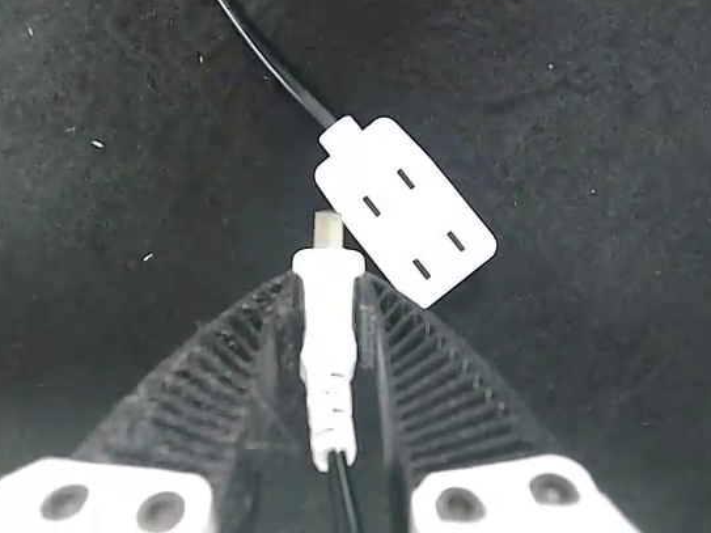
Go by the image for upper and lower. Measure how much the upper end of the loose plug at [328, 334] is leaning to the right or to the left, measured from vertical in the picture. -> To the left by 1°.
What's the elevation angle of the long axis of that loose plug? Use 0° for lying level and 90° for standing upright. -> 35°.
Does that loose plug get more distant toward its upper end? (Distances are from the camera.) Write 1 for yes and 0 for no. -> 1
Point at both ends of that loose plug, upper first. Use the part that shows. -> [325, 211] and [331, 470]
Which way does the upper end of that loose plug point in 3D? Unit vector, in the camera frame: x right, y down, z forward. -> (-0.05, -0.89, 0.46)
